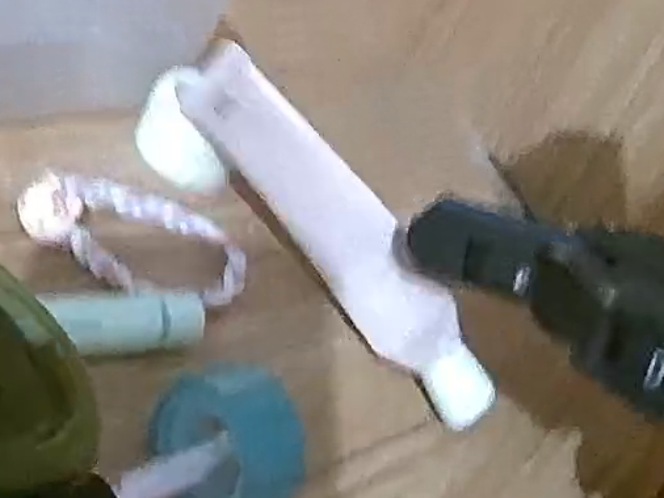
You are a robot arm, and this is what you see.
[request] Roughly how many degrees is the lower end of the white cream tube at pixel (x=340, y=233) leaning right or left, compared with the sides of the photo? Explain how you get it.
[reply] Ends: lower (x=474, y=423); upper (x=186, y=55)
Result: Right by 38 degrees
